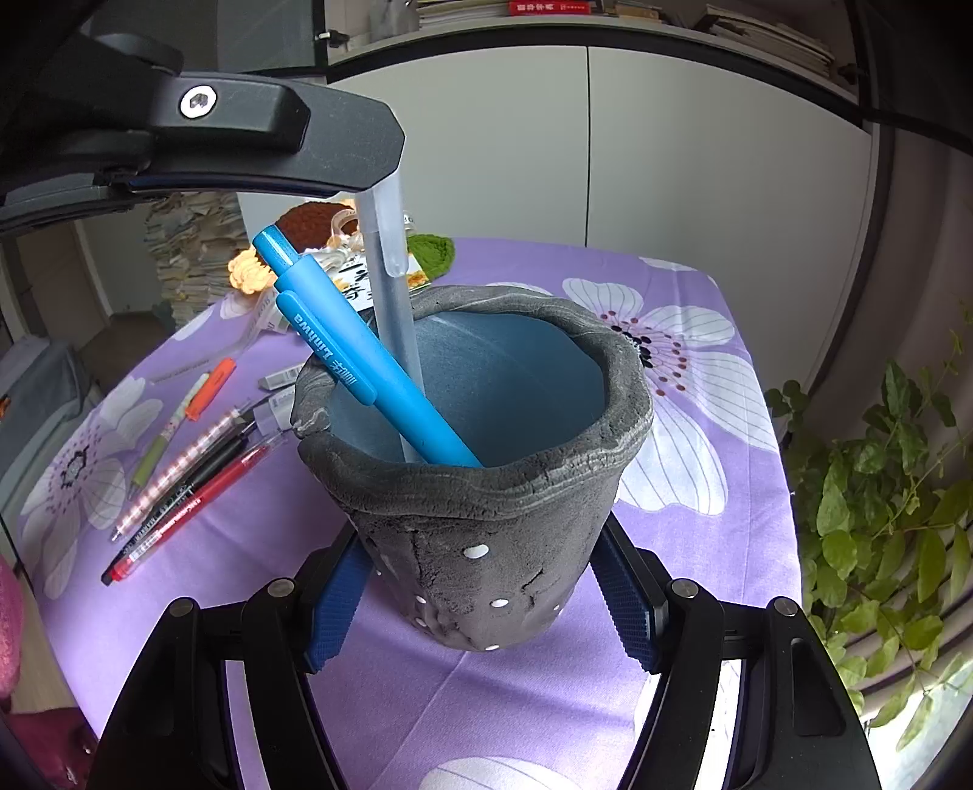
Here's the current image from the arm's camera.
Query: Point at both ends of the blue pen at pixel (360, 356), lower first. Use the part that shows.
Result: (466, 478) and (260, 231)
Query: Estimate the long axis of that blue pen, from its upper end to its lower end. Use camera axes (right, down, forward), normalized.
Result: (0.53, 0.72, 0.45)
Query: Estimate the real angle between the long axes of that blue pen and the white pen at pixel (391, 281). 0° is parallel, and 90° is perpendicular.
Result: 30 deg
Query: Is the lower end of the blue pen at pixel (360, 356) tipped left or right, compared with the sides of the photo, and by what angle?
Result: right by 40 deg
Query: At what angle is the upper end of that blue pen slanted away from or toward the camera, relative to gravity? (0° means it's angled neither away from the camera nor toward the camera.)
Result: away from the camera by 19 deg
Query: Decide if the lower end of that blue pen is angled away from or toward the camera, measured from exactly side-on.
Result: away from the camera
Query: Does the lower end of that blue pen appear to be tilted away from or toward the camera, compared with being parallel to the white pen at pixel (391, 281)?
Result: toward the camera
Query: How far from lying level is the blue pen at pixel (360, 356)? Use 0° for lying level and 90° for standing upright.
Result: 60 deg
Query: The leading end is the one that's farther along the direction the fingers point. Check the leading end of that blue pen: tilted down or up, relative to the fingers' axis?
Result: down
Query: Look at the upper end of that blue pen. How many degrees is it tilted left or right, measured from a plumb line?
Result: left by 25 deg
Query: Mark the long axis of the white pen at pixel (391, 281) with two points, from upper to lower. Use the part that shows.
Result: (379, 173) and (408, 391)
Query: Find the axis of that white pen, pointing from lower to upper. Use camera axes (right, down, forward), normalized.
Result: (-0.03, -0.83, -0.55)
